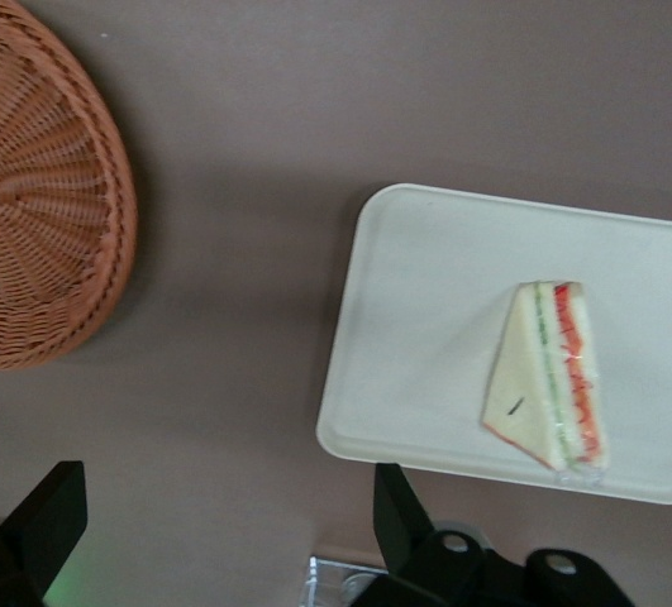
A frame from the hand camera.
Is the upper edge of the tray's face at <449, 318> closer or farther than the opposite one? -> Closer.
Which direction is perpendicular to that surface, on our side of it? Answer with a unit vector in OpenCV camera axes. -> [0.05, 0.39, -0.92]
